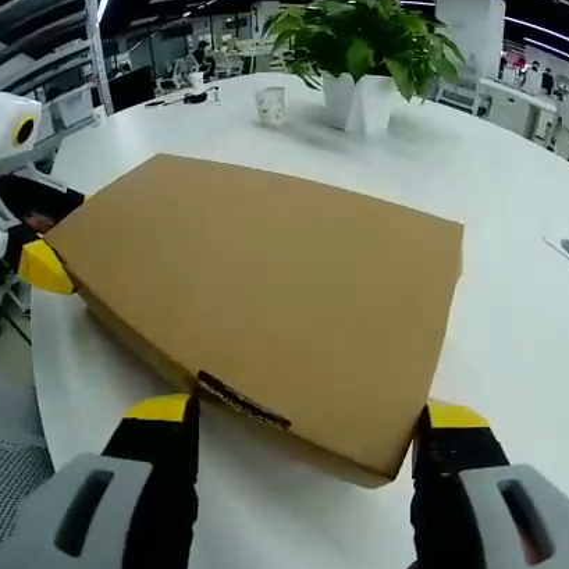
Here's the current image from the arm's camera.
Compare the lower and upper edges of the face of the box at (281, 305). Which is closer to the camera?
Lower
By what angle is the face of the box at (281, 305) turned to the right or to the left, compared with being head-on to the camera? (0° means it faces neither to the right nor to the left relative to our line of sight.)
Left by 6°
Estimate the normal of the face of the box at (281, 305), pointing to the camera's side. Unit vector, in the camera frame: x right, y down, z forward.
[-0.08, -0.66, -0.74]
